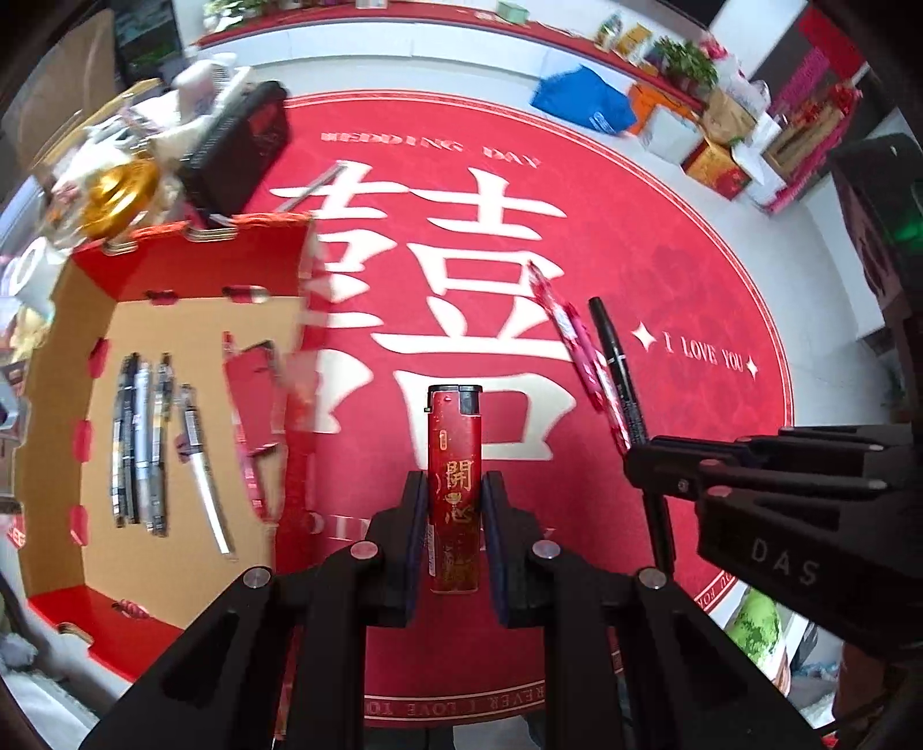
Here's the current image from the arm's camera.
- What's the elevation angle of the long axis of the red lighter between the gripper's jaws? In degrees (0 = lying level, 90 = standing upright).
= 10 degrees
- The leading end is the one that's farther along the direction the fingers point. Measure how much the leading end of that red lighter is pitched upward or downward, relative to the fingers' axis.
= up by 70 degrees
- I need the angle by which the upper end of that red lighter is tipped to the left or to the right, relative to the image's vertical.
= left by 2 degrees
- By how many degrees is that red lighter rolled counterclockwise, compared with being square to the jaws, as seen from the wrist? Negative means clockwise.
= 2
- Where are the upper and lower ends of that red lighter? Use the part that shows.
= (x=451, y=385) and (x=458, y=595)
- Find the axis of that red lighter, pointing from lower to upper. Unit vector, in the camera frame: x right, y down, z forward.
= x=-0.03, y=-0.99, z=0.14
